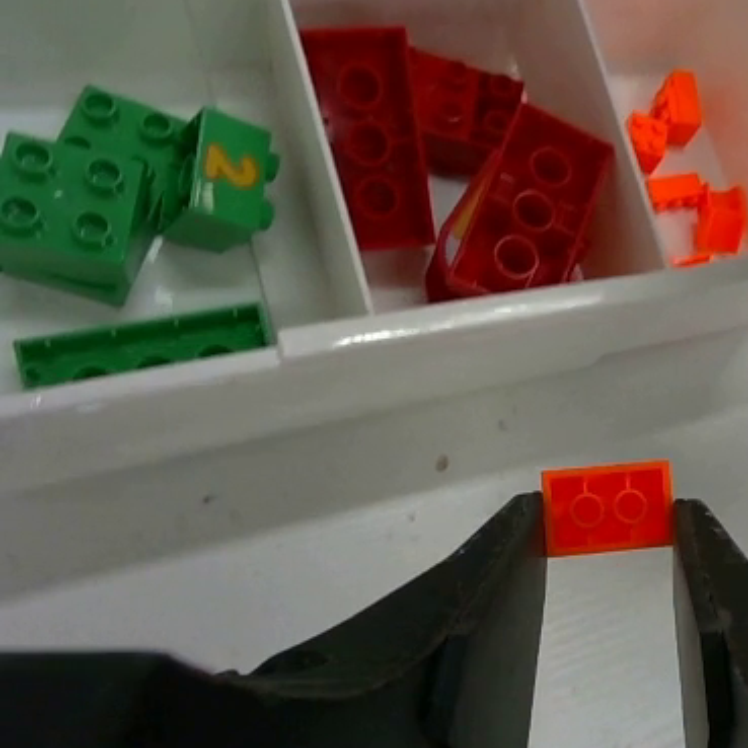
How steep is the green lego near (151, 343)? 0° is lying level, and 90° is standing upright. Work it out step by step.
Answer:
Ends: right (269, 324); left (16, 365)
Axis, left to right (right, down, forward): (0.97, -0.21, 0.14)
Up: (0.05, -0.28, -0.96)
Result: 1°
